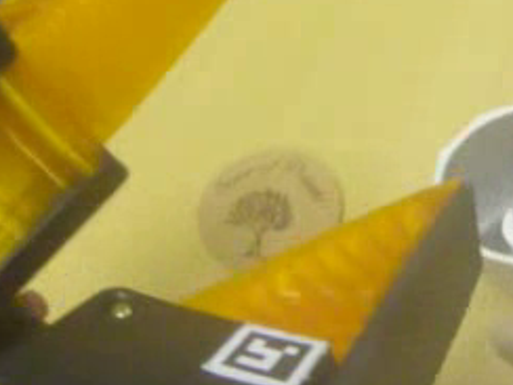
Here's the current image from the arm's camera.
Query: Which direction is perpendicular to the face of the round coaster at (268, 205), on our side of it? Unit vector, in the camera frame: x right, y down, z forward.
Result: x=-0.46, y=-0.48, z=-0.74
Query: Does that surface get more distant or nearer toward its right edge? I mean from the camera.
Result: nearer
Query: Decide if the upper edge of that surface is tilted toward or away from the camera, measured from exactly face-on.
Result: away
